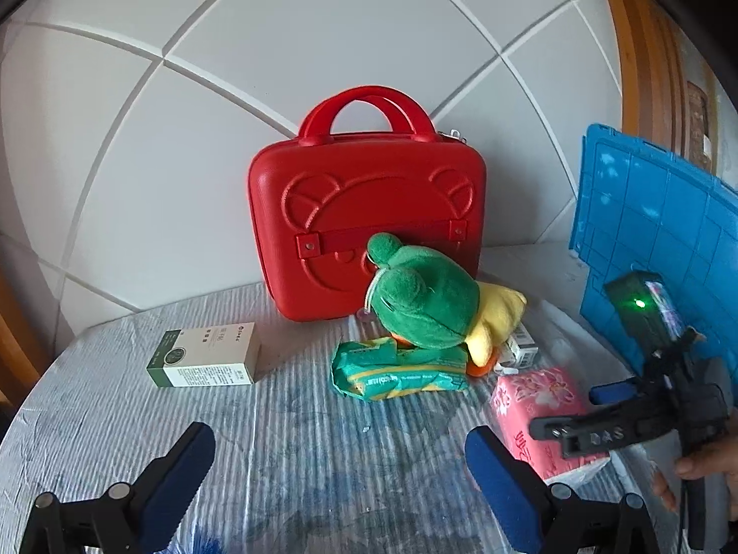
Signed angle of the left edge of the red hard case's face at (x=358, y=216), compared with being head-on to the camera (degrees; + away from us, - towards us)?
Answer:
-13
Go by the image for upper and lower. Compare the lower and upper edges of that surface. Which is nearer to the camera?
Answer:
the upper edge
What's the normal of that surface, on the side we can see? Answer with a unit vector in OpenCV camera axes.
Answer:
(0.24, 0.42, -0.87)
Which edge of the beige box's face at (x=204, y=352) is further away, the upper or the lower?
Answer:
the upper edge
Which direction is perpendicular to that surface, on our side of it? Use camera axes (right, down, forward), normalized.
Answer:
(-0.02, -0.86, -0.51)
